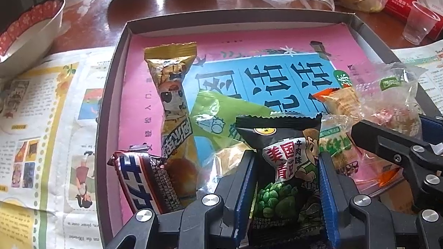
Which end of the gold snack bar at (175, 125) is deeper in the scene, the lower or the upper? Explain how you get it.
Ends: lower (191, 205); upper (169, 43)
Axis, upper to lower (right, down, forward): (0.18, 0.97, -0.17)
Result: Upper
